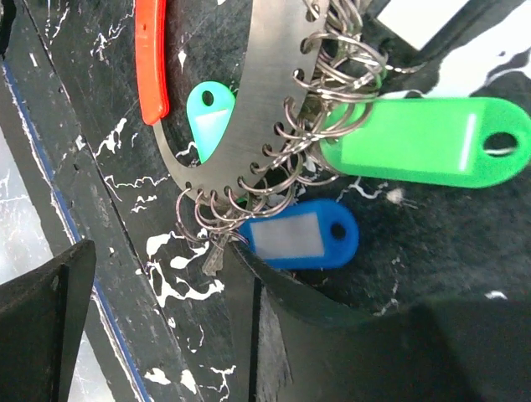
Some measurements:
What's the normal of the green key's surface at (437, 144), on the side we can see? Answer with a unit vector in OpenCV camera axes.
x=-0.45, y=0.21, z=-0.87
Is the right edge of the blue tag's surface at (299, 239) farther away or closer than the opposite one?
closer
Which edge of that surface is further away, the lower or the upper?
the lower edge
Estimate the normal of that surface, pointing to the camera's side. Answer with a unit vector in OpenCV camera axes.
x=-0.57, y=0.22, z=-0.79
